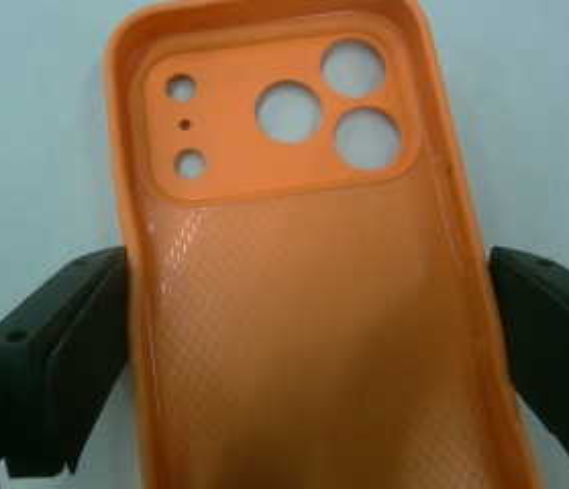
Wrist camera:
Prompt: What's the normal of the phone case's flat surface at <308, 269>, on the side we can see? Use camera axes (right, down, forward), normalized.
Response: (0.07, -0.19, -0.98)

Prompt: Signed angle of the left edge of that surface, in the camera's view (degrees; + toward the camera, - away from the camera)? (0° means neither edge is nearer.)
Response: 7

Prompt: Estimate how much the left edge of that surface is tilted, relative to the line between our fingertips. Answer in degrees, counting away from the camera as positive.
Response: -1

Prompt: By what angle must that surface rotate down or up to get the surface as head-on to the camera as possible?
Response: Turn it down by 8 degrees

